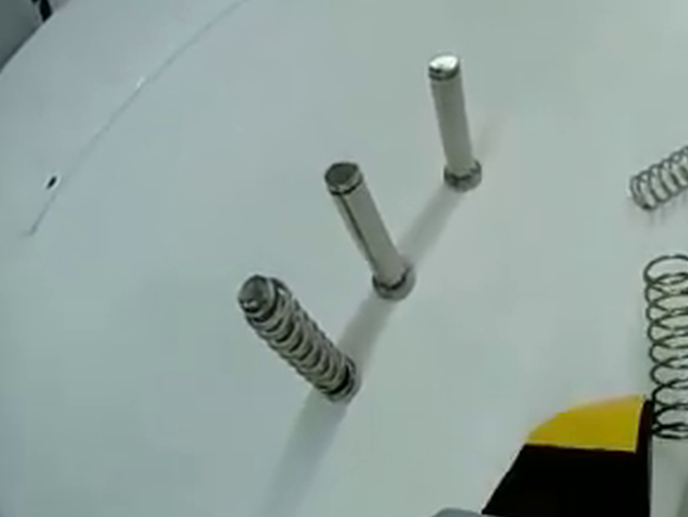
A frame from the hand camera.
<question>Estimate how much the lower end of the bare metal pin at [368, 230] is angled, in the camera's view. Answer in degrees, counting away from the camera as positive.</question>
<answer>50</answer>
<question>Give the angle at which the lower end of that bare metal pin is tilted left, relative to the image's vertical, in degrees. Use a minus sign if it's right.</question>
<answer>-27</answer>
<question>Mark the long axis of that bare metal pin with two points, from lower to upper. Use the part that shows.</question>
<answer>[404, 296] and [336, 163]</answer>
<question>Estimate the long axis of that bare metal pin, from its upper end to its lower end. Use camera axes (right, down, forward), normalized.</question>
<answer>[0.36, 0.54, 0.76]</answer>
